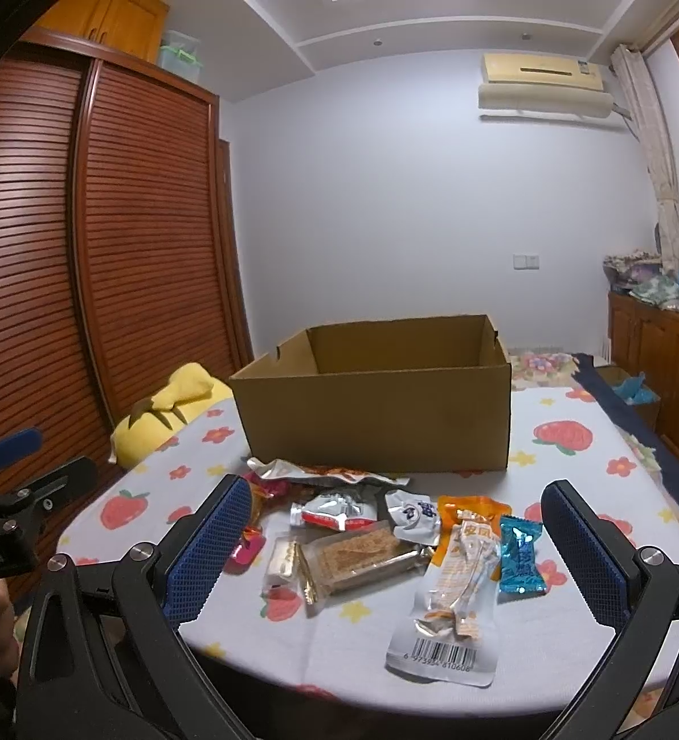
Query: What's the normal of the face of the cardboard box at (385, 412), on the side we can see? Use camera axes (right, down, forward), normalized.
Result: [-0.29, 0.39, -0.87]
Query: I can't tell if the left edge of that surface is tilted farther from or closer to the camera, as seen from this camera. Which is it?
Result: Farther.
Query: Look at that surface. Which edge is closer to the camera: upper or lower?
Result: Upper.
